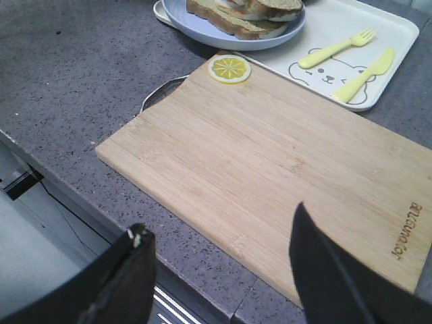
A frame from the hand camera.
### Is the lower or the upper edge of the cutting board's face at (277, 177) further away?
upper

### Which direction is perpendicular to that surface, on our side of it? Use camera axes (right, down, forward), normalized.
(0.05, -0.58, -0.81)

